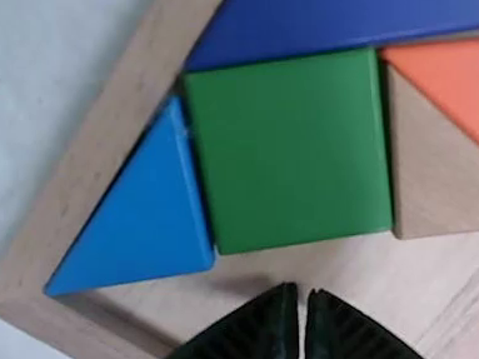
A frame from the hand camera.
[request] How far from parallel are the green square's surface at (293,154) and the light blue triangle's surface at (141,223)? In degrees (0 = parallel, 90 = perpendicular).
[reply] 2°
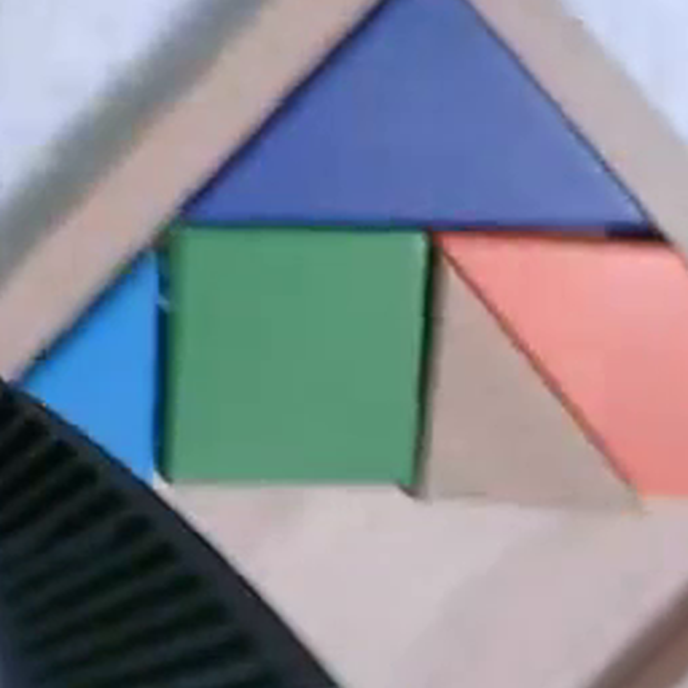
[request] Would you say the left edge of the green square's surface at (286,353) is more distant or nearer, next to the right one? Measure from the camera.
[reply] nearer
